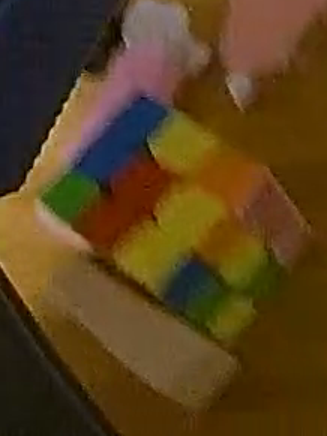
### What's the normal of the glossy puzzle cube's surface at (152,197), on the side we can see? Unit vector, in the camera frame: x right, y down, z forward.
x=-0.39, y=-0.41, z=-0.82

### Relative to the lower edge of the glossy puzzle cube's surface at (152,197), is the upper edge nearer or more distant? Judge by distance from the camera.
more distant

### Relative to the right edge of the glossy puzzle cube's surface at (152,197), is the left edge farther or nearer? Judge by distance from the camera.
farther

